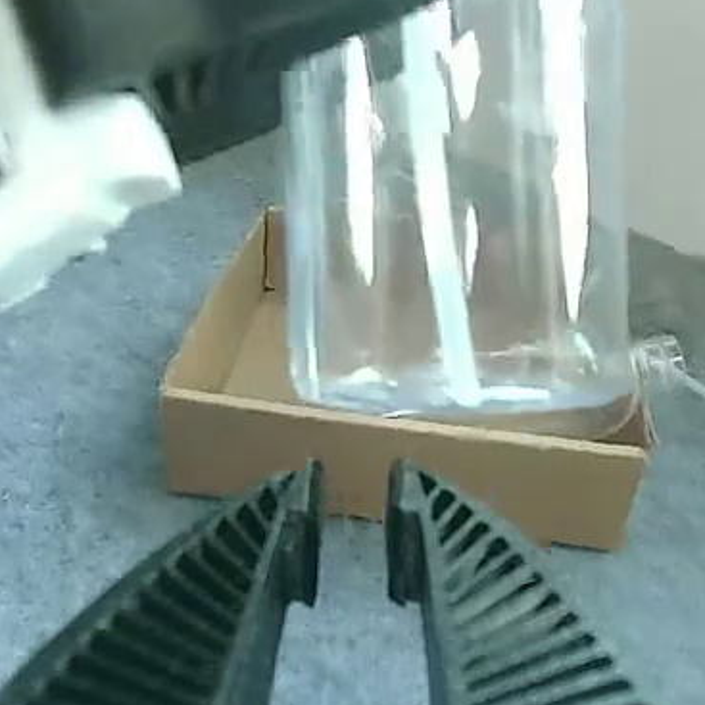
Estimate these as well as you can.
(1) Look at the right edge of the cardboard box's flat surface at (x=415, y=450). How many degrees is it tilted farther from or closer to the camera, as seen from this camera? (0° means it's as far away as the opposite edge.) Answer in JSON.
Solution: {"direction": "closer", "degrees": 6}
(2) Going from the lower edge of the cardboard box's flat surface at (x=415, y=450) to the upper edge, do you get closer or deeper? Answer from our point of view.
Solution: closer
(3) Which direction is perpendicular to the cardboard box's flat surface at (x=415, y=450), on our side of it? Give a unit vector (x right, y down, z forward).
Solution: x=-0.14, y=0.57, z=-0.81
